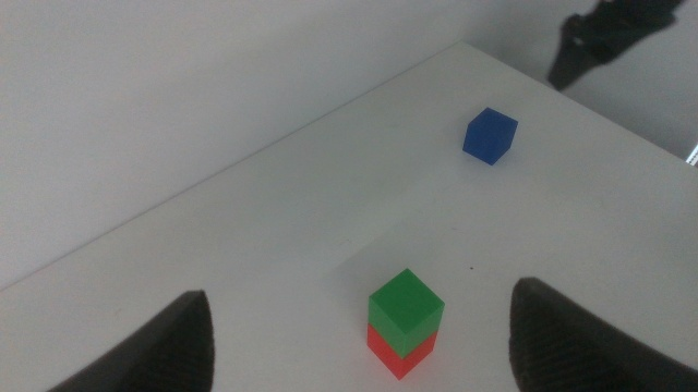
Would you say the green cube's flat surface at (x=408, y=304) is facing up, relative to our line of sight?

yes

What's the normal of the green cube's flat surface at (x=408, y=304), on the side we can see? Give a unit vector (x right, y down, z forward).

(-0.05, -0.54, -0.84)

